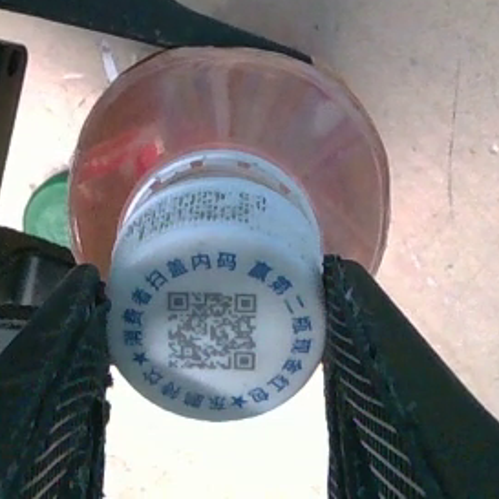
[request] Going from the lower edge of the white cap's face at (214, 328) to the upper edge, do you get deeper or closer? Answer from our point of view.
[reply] closer
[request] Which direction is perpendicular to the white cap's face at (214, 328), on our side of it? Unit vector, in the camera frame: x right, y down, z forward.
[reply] (0.03, 0.38, -0.92)
